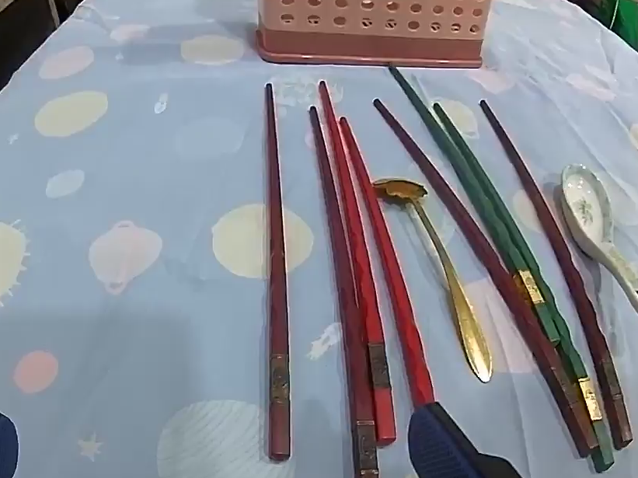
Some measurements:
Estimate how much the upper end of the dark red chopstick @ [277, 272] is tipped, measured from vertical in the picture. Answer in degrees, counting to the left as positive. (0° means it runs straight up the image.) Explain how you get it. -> Ends: upper [268, 83]; lower [279, 460]
Result: 2
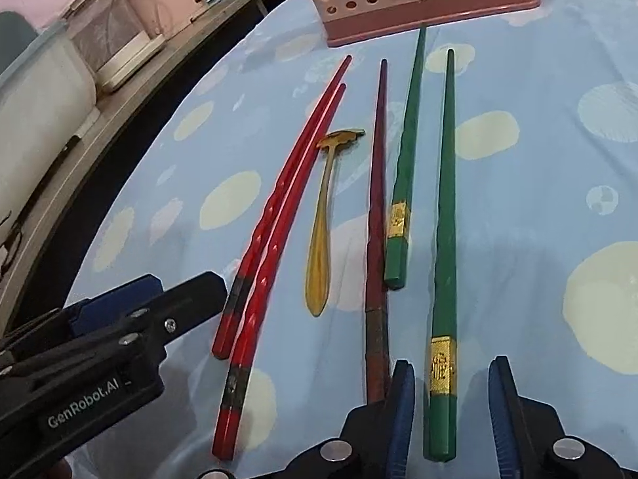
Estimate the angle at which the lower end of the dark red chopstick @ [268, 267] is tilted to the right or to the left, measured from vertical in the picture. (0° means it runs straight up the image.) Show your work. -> Ends: lower [221, 460]; upper [343, 83]
Result: left by 18 degrees
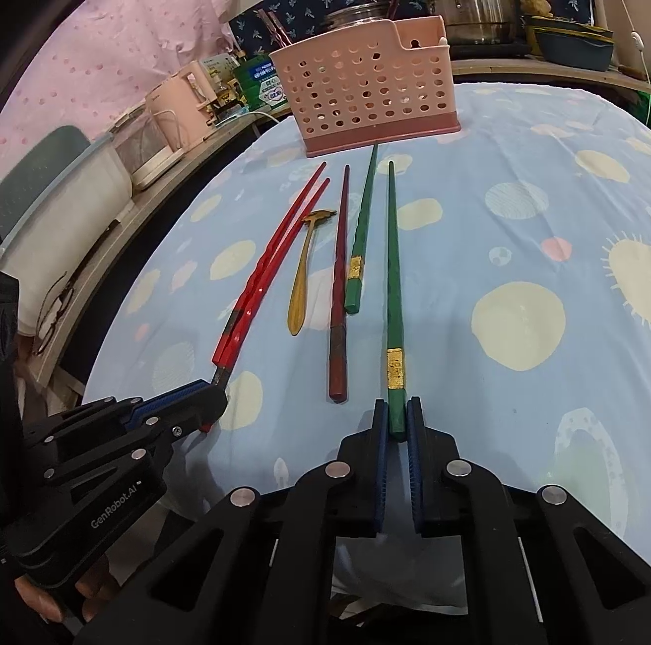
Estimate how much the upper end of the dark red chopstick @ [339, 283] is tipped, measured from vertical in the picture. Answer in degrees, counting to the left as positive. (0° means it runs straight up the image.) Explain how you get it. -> Ends: upper [347, 165]; lower [337, 402]
Result: -2
